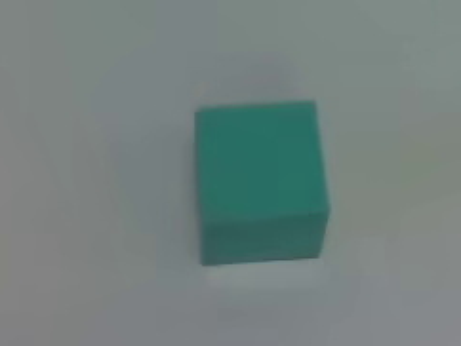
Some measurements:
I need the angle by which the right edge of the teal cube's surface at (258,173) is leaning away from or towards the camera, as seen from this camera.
Away from the camera by 1 deg
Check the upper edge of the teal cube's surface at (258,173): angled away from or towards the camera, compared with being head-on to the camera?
Away from the camera
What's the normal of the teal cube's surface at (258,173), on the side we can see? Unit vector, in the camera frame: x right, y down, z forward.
[0.00, -0.44, -0.90]
